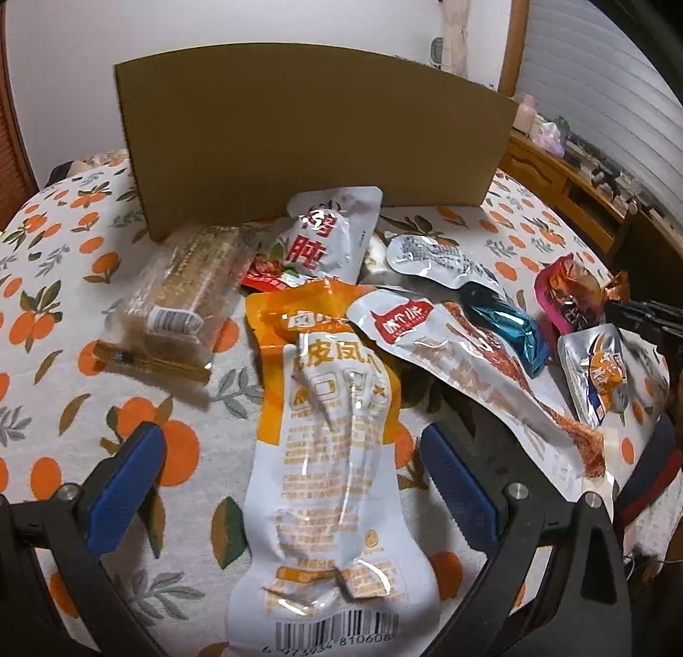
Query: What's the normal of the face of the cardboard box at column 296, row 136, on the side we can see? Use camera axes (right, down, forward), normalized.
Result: [0.39, 0.78, -0.48]
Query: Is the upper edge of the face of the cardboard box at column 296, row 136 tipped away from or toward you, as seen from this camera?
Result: Toward me
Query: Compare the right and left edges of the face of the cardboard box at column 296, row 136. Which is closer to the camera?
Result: The left edge
